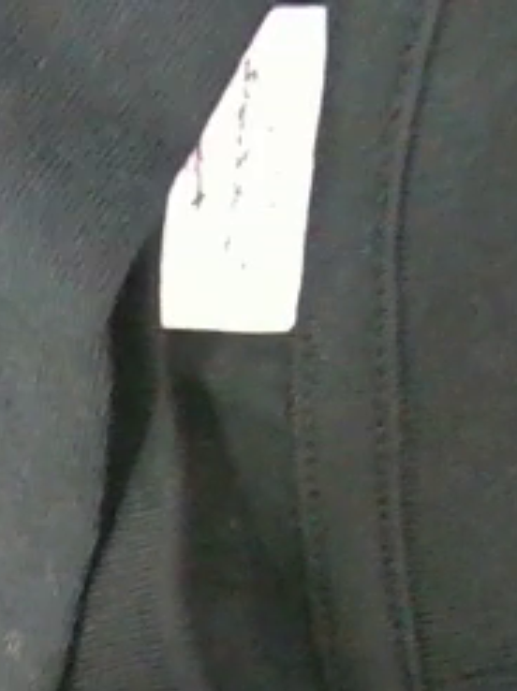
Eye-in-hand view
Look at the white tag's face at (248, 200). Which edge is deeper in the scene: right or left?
Left.
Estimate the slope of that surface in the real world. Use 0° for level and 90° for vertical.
2 degrees.
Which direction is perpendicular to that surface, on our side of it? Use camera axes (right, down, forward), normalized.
(-0.13, 0.17, -0.98)
